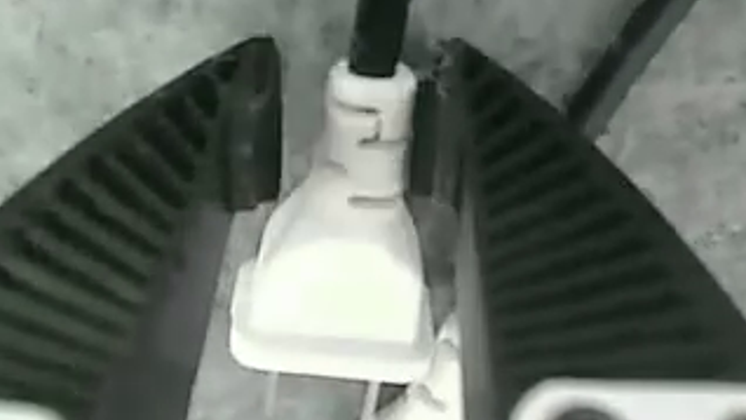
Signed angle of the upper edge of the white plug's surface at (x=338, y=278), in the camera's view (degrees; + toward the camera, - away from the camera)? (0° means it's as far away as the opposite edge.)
35

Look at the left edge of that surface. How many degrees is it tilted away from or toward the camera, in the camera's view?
Away from the camera by 4 degrees

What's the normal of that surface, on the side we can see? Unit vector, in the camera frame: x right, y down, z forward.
x=-0.04, y=0.52, z=-0.85

